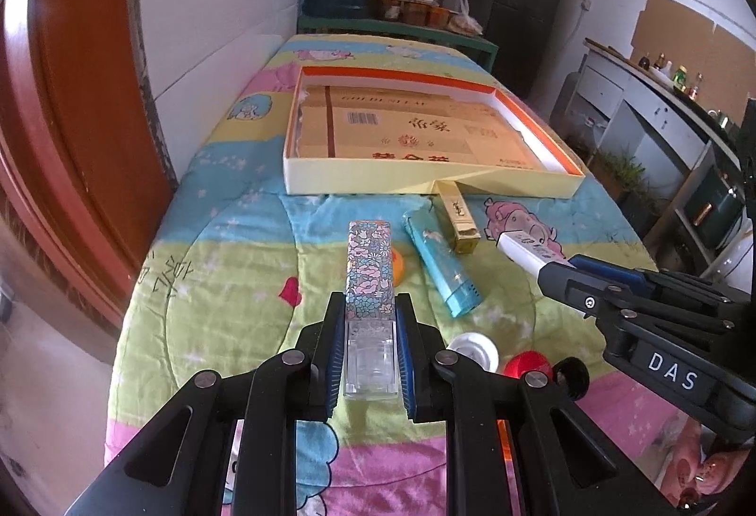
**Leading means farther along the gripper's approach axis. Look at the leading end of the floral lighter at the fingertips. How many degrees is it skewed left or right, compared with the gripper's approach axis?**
0 deg

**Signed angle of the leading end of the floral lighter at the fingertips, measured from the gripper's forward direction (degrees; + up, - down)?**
35

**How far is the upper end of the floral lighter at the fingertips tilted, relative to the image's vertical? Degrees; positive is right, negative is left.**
0

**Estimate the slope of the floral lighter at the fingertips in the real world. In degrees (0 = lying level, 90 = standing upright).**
3 deg

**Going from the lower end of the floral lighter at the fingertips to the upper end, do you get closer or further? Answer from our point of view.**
further

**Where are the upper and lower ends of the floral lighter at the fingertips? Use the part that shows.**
x=370, y=220 and x=370, y=399

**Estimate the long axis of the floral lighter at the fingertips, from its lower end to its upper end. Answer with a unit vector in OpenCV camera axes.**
[-0.01, -0.83, 0.56]

